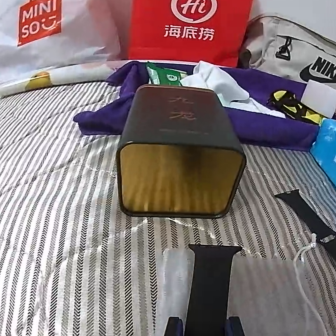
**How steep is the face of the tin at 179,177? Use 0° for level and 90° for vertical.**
89°

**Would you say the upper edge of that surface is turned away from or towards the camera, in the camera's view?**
towards

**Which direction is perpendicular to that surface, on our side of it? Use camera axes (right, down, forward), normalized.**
[0.05, 0.59, -0.81]

